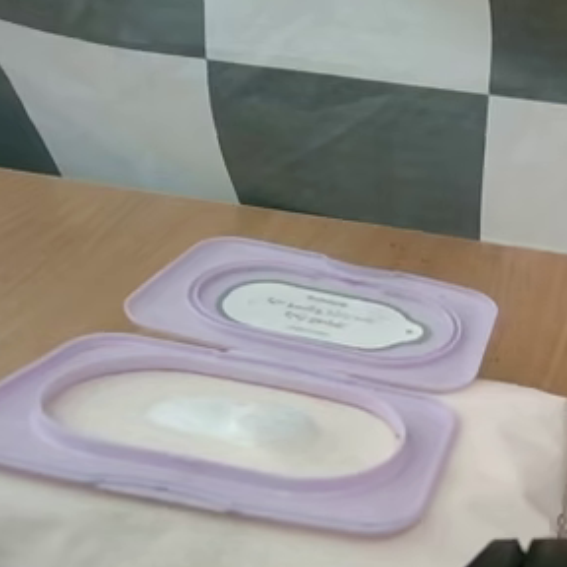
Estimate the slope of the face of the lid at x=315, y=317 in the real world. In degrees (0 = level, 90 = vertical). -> 9°.
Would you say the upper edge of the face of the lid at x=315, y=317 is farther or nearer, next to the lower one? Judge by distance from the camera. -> Farther.
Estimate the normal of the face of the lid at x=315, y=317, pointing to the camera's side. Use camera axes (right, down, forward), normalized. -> (0.02, -0.88, -0.47)
